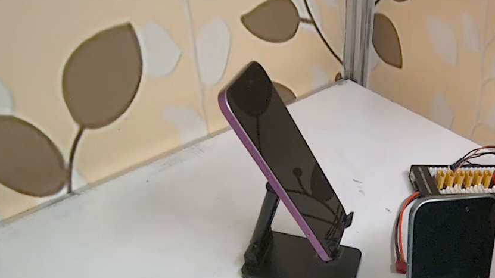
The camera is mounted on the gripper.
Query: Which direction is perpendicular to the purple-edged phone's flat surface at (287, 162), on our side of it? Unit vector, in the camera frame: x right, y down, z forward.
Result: x=0.73, y=-0.39, z=-0.56
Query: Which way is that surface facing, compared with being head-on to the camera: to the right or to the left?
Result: to the right
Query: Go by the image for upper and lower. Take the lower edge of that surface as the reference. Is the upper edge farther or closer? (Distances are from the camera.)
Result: farther
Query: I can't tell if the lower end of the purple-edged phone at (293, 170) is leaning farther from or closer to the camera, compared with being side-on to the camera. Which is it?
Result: farther from the camera
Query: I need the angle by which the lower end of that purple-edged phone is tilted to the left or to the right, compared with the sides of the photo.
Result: 30° to the right
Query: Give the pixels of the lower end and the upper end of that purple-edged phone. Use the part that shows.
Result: (340, 253) and (236, 71)
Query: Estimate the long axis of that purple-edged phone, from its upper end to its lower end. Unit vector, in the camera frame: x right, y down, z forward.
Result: x=0.53, y=0.84, z=0.12
